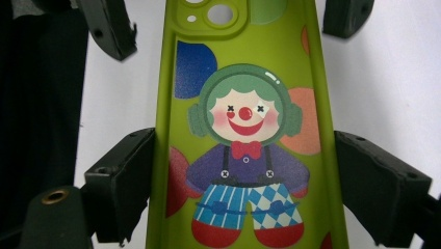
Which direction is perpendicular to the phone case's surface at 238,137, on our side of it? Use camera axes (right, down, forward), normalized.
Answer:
(-0.01, -0.26, -0.96)
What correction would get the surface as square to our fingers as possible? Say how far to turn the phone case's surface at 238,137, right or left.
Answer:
turn it 1° right
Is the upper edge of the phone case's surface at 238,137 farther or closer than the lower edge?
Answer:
farther
